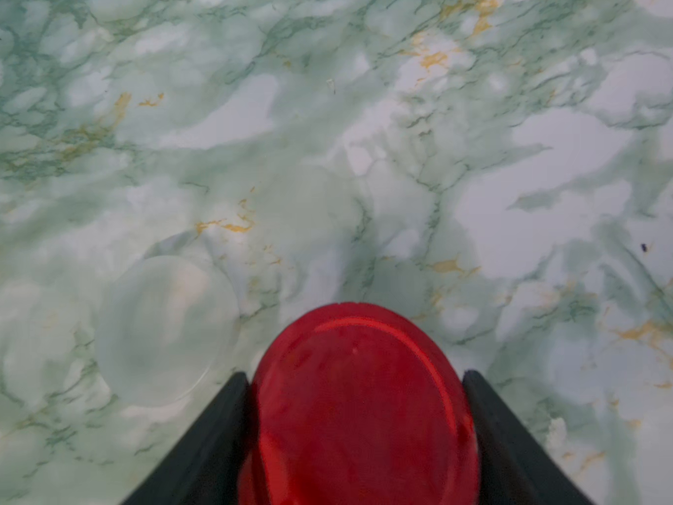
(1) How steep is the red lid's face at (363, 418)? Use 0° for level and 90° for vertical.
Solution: 8 degrees
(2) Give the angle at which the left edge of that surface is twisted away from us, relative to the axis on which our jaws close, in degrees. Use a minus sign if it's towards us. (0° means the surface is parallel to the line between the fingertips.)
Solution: 1
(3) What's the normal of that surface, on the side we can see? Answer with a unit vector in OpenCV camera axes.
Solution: (-0.05, -0.24, -0.97)
